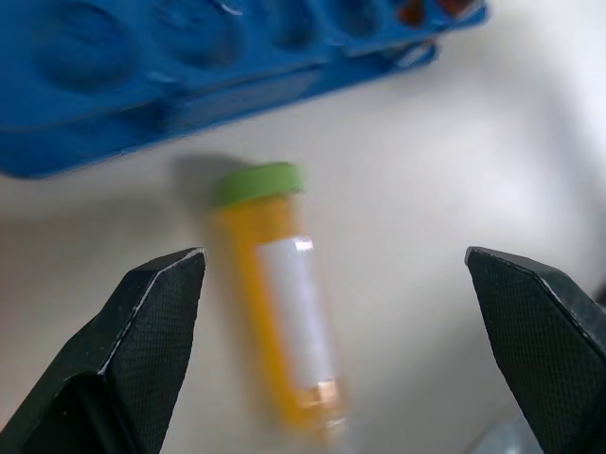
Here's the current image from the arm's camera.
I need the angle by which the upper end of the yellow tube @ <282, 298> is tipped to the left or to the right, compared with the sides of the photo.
13° left
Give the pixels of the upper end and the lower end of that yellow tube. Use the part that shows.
<251, 167> and <317, 445>
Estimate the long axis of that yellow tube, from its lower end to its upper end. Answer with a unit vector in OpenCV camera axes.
(-0.23, -0.97, -0.01)
